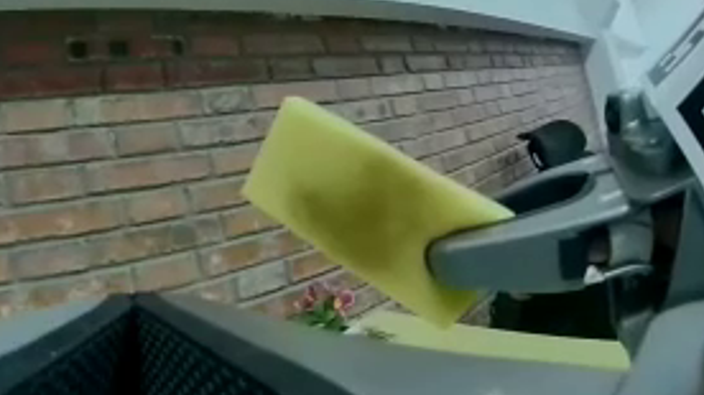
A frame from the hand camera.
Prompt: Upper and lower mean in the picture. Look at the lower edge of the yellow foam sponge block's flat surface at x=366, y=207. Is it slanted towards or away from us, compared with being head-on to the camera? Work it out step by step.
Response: Normal (right, down, forward): x=-0.16, y=0.20, z=-0.97
Result: away from us

